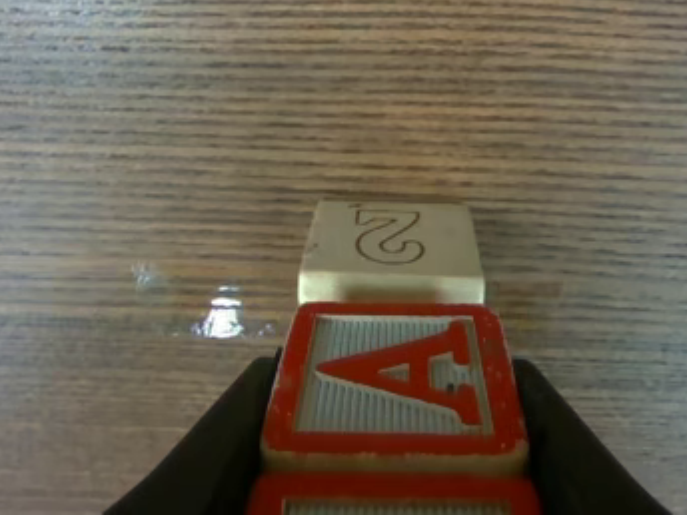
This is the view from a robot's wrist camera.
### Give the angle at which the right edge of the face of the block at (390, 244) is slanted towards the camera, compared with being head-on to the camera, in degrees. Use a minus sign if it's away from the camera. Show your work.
Normal (right, down, forward): [0.00, -0.88, -0.47]
Result: -4

